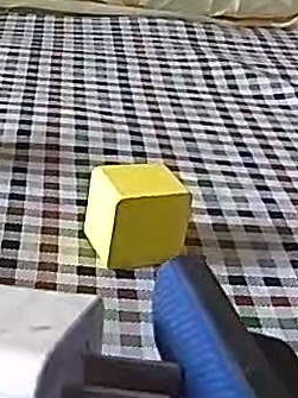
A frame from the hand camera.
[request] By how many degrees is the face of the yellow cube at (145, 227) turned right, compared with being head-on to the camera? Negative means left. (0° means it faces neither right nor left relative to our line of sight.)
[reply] 25
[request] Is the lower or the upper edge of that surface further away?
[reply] Lower.
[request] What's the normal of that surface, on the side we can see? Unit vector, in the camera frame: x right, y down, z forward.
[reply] x=0.38, y=0.44, z=-0.81
